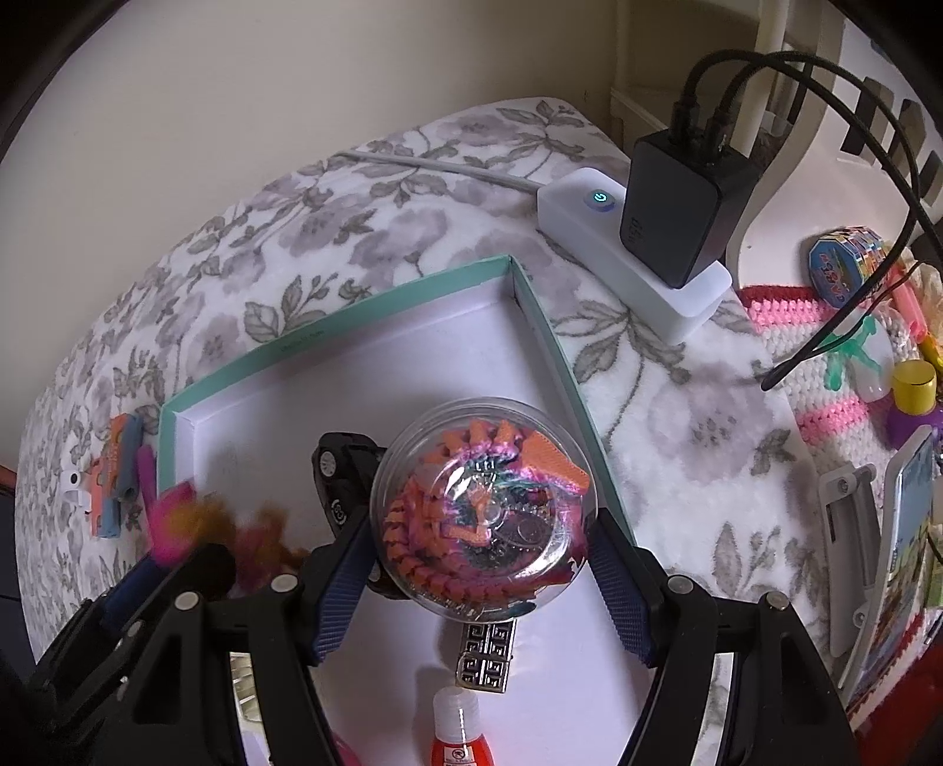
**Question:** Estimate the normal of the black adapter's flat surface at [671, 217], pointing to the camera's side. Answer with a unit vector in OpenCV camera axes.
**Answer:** (-0.78, 0.62, -0.07)

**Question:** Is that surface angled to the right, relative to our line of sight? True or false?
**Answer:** false

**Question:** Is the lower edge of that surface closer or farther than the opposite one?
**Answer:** farther

